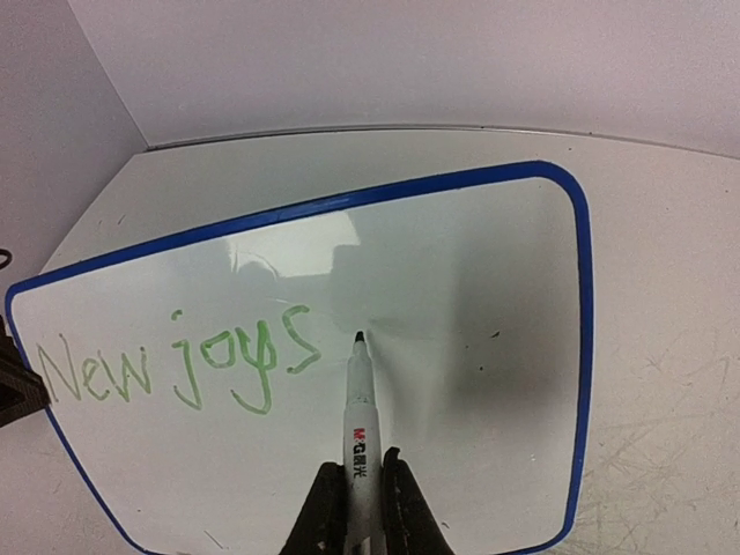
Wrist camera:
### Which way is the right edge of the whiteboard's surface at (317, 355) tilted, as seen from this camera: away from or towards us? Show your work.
Normal (right, down, forward): (-0.09, 0.25, -0.96)
Result: towards

